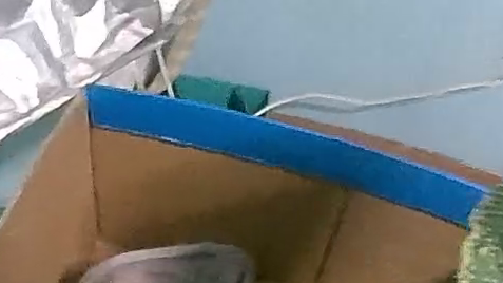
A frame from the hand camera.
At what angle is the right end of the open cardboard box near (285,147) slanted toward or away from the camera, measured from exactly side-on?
0°

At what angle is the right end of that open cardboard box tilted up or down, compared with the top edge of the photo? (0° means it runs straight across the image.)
Down by 15°

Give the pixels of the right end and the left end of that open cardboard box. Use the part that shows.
(480,211) and (84,104)

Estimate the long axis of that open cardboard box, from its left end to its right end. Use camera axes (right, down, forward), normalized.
[0.97, 0.24, -0.06]

